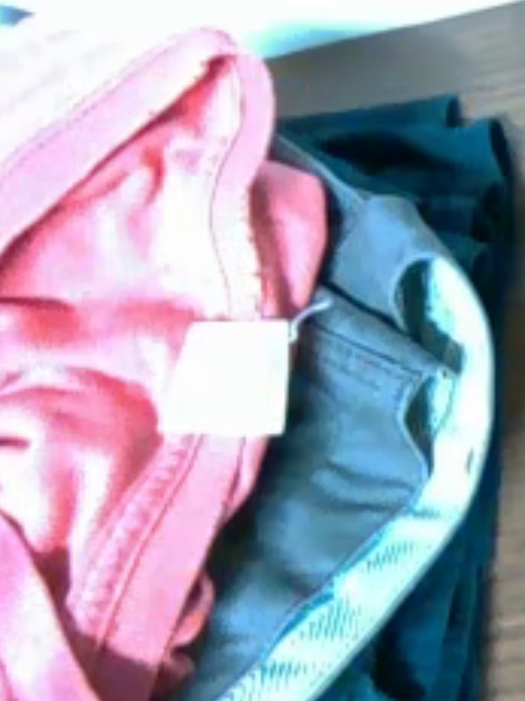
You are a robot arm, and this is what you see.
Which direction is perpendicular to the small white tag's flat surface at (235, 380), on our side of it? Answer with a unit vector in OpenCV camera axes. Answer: (-0.52, -0.20, -0.83)
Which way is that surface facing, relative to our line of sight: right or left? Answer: Left.
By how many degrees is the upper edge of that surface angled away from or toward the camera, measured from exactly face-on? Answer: Away by 12°.
